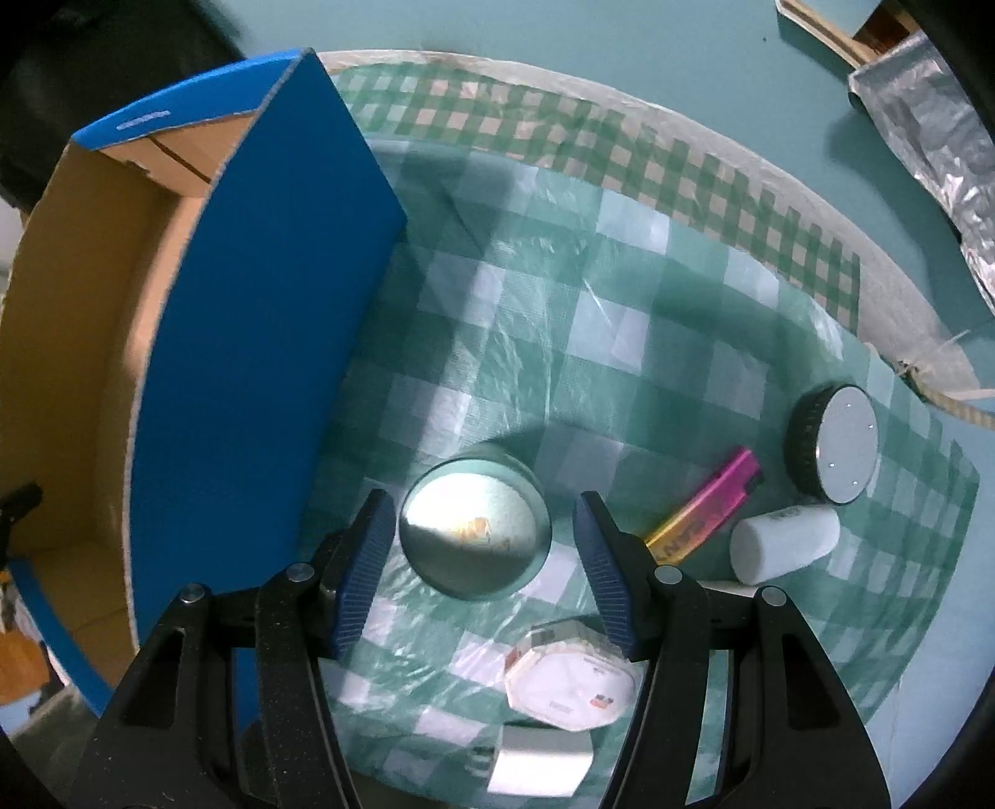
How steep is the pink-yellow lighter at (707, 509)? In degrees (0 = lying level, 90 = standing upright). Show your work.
Ends: right (757, 457); left (654, 558)
Axis, left to right (right, down, forward): x=0.77, y=-0.64, z=-0.02
Up: x=-0.04, y=-0.02, z=-1.00
Result: 0 degrees
